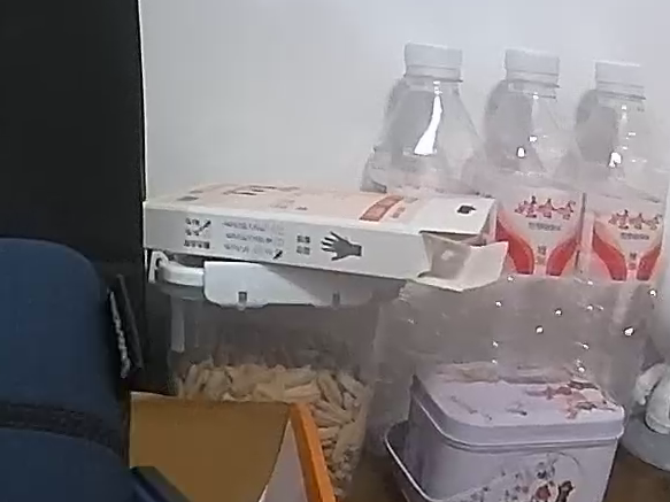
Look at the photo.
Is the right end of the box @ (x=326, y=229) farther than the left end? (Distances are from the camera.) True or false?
false
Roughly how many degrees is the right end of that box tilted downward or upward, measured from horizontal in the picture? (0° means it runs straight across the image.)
6° down
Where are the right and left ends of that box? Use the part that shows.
(x=505, y=250) and (x=144, y=212)
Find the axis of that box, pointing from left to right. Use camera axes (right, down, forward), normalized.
(0.98, 0.10, -0.16)
